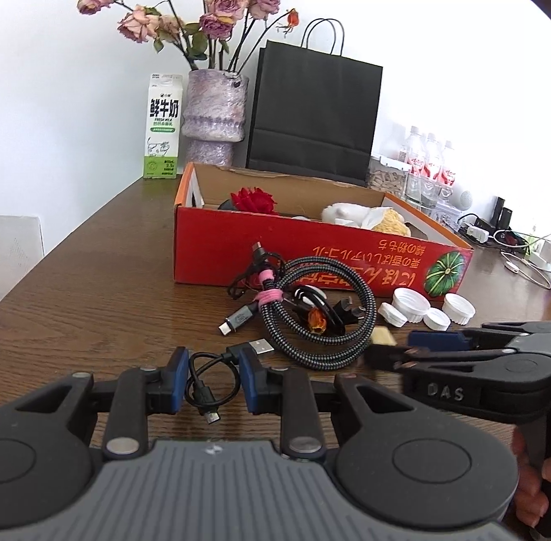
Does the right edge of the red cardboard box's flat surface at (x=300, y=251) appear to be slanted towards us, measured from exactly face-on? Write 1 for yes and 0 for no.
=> 0
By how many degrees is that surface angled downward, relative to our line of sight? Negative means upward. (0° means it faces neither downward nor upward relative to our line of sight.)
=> 31
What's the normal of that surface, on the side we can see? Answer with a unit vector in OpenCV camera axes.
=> (0.17, 0.54, -0.82)
